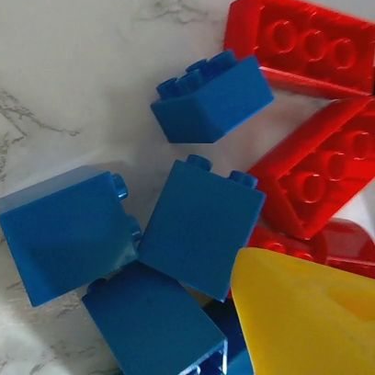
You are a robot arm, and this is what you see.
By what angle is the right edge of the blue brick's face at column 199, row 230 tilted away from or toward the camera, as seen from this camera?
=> away from the camera by 2°
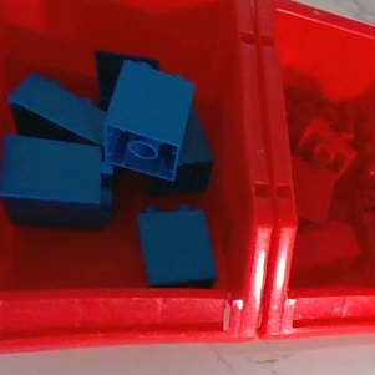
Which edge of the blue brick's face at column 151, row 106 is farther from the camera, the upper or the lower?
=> the upper edge
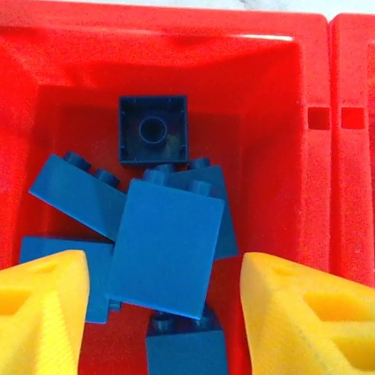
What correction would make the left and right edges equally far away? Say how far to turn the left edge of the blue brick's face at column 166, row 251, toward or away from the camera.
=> turn it away from the camera by 1°
